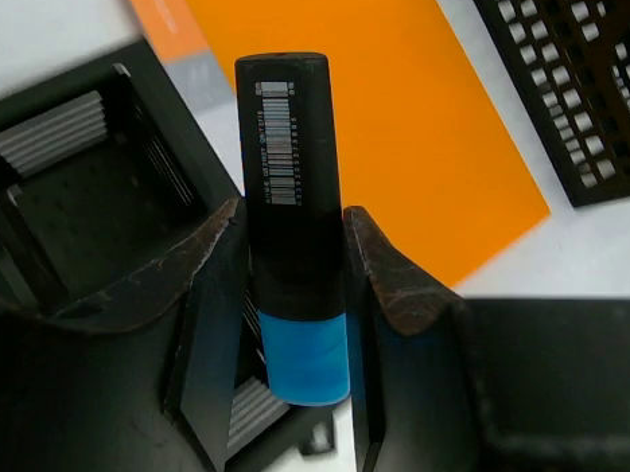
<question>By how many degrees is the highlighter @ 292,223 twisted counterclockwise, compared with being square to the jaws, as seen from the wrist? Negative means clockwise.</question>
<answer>5</answer>
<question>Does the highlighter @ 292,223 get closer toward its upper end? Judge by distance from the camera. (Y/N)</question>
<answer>Y</answer>
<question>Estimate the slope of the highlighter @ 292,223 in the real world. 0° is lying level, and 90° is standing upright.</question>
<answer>27 deg.</answer>
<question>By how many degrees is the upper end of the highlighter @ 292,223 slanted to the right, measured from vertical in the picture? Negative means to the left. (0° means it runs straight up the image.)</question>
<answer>-5</answer>
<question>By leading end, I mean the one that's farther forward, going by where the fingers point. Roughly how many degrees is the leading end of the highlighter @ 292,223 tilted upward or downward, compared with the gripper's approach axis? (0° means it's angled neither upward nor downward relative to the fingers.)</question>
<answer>55 deg upward.</answer>
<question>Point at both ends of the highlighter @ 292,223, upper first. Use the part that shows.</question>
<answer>278,53 and 308,406</answer>
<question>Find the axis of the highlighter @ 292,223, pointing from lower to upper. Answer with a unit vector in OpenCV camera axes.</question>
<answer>x=-0.07, y=-0.91, z=-0.41</answer>
